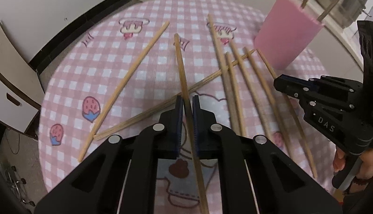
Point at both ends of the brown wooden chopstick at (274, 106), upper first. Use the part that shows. (249, 55) and (293, 159)
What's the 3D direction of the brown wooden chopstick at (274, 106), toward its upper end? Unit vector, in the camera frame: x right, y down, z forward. [-0.27, -0.93, 0.25]
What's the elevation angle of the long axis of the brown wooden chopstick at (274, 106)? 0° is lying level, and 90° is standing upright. 1°
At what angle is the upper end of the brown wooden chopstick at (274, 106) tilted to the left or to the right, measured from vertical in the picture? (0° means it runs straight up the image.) left by 23°
